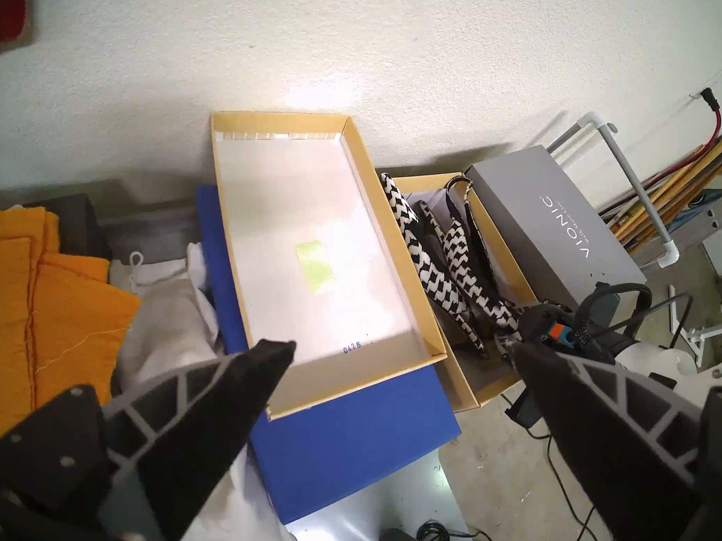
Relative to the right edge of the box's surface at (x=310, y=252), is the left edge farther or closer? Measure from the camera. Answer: closer
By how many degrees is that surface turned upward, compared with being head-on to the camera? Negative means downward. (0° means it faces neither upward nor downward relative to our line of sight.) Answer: 27
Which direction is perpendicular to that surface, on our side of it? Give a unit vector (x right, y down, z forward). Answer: x=0.27, y=-0.41, z=-0.87
